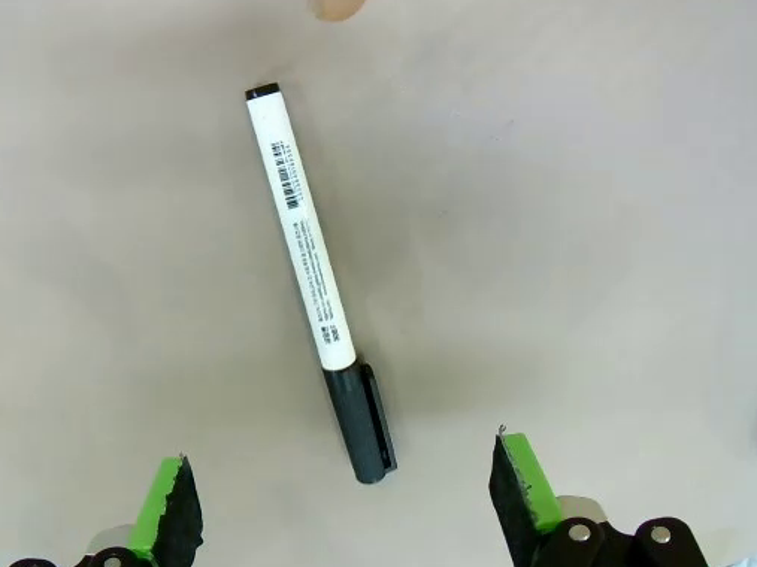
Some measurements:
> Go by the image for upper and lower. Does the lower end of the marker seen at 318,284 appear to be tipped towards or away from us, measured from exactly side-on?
away
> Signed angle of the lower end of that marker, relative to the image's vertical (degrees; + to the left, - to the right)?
-17
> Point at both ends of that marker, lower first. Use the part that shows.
378,481 and 257,87
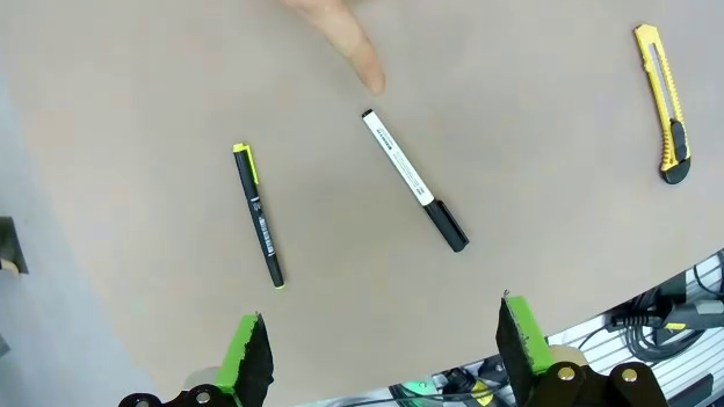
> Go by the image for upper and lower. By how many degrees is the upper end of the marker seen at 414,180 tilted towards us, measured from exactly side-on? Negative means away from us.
11
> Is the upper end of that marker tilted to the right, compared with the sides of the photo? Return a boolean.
false
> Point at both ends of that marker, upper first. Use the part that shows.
364,112 and 463,249
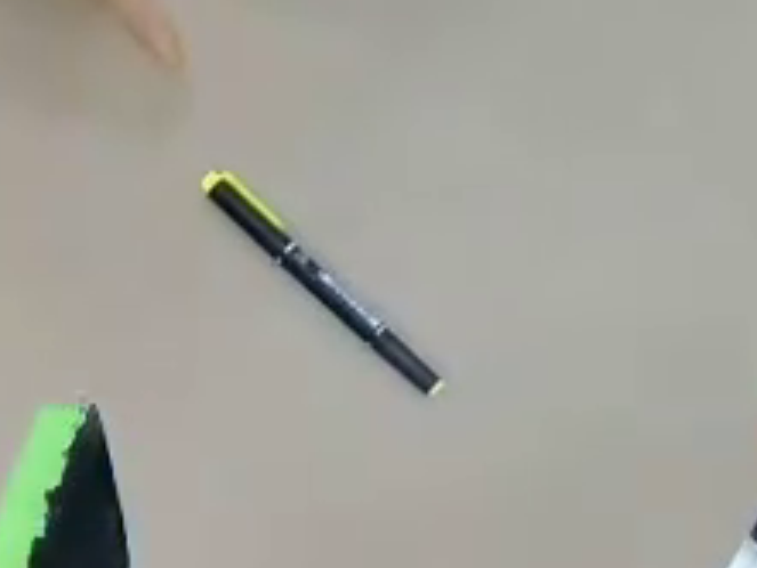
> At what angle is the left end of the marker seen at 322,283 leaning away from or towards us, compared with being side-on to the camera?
7 deg away
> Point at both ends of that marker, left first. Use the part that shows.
208,174 and 437,391
